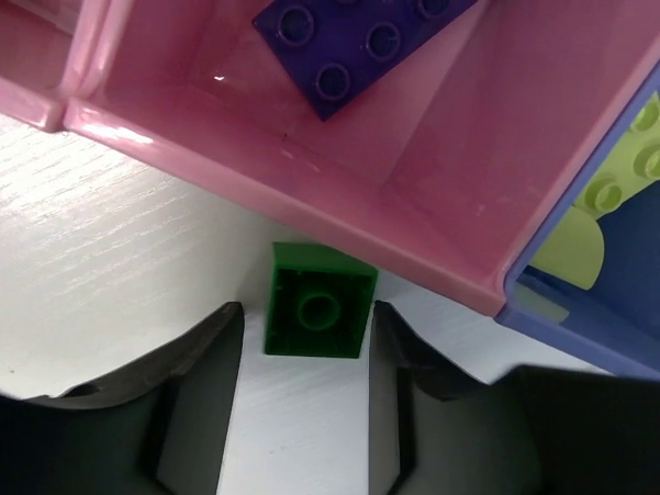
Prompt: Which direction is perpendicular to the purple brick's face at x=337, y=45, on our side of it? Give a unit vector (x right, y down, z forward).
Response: x=0.08, y=0.37, z=-0.93

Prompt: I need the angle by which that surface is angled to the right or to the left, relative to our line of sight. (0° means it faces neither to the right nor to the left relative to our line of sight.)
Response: Right by 6°

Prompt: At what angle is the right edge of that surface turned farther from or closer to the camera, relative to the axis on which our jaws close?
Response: Farther by 3°

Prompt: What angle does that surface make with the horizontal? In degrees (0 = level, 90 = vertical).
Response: 4°

